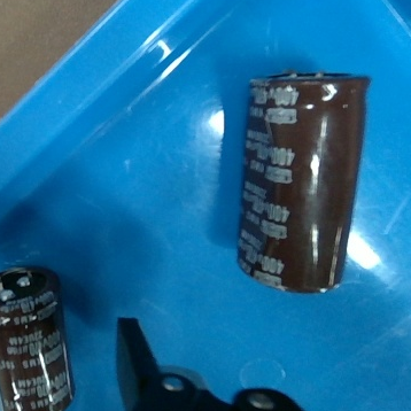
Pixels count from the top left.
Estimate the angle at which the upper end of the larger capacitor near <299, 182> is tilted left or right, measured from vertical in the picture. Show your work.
Ends: upper <305, 72>; lower <293, 292>
Result: 3° right
